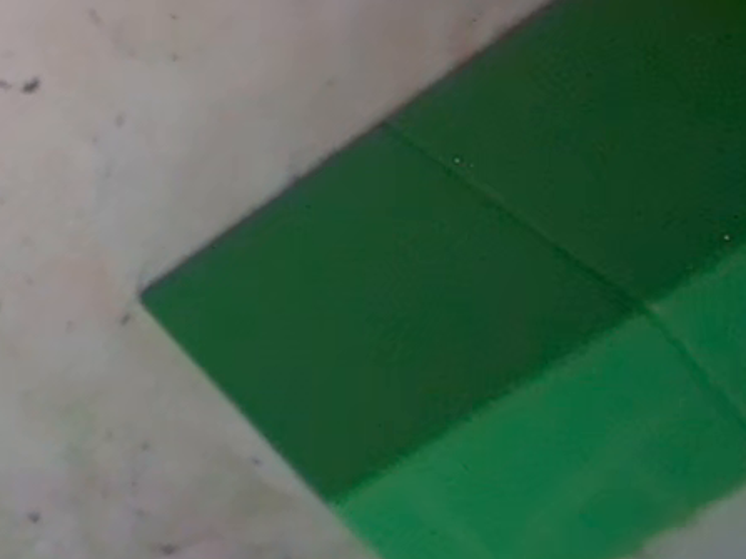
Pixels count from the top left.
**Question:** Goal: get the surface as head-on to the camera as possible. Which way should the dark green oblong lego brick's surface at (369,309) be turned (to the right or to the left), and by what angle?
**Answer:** Turn it right by 21°

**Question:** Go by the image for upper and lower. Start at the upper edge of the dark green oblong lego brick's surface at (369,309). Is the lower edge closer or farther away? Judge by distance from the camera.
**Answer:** Closer

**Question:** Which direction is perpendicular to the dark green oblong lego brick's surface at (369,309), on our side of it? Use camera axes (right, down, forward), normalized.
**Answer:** (-0.33, -0.46, -0.83)

